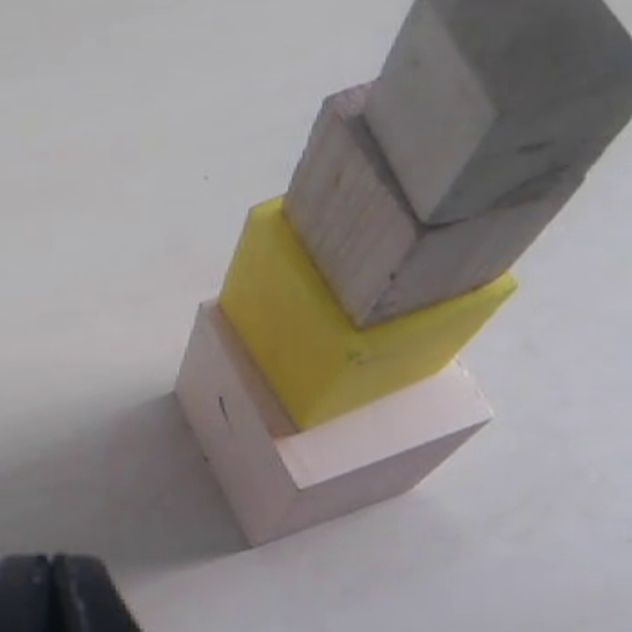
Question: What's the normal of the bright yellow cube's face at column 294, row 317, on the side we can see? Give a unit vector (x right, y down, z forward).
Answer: x=-0.81, y=0.35, z=-0.47

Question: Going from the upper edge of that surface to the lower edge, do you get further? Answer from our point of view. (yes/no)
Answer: yes

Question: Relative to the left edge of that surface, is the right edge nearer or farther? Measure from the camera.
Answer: nearer

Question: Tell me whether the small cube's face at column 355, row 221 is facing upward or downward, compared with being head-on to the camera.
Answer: down

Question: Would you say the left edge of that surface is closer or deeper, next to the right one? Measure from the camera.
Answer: deeper

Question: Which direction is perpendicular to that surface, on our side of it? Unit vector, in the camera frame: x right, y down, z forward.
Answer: x=-0.78, y=0.35, z=-0.52

